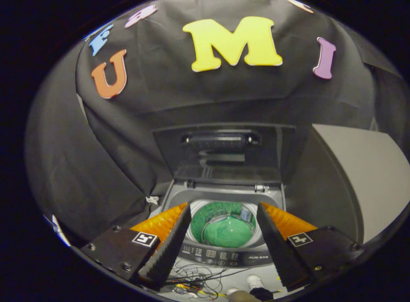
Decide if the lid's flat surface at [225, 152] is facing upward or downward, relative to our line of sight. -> downward
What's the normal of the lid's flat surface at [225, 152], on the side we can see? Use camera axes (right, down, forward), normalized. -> x=-0.22, y=0.54, z=-0.81
